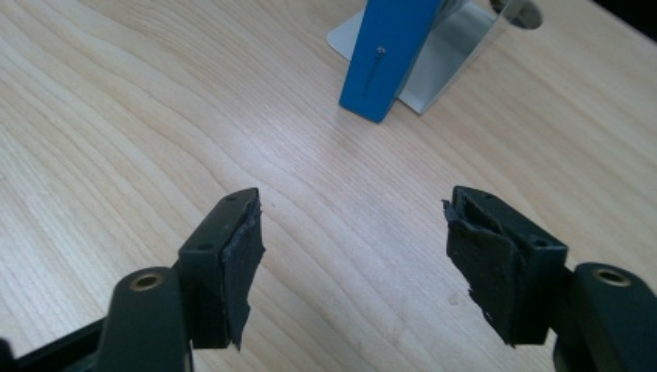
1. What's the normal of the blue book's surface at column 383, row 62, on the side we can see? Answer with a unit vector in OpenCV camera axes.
(-0.35, 0.80, -0.48)
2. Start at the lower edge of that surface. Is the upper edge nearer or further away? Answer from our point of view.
Nearer
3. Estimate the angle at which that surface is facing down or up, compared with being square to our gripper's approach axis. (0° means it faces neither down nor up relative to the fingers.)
Down by 41°
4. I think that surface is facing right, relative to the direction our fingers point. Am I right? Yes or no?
No
